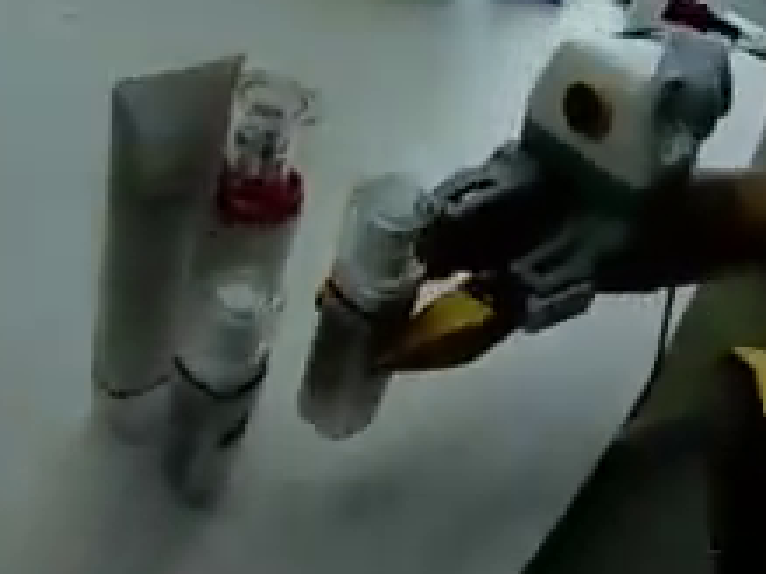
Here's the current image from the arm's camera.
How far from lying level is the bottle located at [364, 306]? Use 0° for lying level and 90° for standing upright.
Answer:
83 deg
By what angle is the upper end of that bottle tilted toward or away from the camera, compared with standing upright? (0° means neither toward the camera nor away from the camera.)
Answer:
1 deg away from the camera
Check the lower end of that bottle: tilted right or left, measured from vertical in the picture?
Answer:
left
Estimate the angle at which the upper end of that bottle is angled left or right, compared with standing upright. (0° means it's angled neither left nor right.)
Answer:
7 deg left
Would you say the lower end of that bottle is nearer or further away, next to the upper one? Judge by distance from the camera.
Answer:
further away
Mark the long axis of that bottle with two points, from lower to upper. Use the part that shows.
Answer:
[330, 436] and [394, 174]
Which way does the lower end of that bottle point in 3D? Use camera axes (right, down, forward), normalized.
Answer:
(-0.18, 0.78, 0.59)
